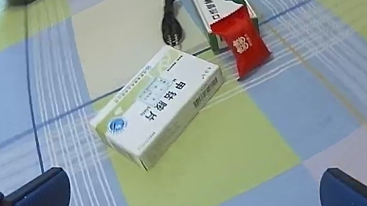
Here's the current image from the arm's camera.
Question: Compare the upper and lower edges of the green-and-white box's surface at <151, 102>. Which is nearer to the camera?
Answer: Lower.

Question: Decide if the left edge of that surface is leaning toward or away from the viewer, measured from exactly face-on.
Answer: Away.

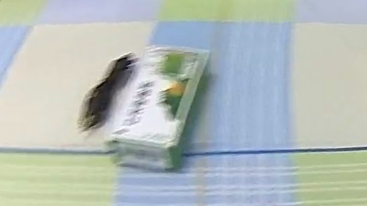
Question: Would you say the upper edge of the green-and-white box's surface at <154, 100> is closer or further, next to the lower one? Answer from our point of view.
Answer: Further.

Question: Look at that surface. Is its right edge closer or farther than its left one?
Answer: Closer.

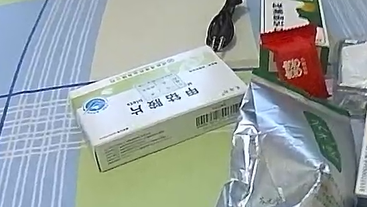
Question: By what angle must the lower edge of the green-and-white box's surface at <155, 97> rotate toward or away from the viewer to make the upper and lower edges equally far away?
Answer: Turn it away from the viewer by 52 deg.

